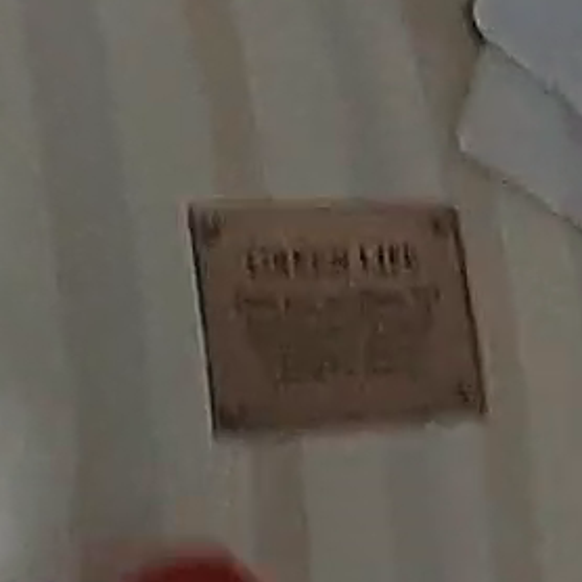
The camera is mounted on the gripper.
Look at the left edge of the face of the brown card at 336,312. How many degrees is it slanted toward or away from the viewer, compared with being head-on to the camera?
30° toward
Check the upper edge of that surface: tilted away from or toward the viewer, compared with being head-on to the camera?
away
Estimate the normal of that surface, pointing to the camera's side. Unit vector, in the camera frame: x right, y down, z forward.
[0.46, -0.26, -0.85]
